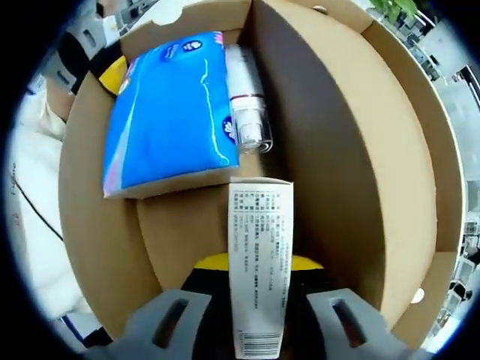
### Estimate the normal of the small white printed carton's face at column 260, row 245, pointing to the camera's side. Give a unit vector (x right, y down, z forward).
x=-0.04, y=-0.15, z=-0.99

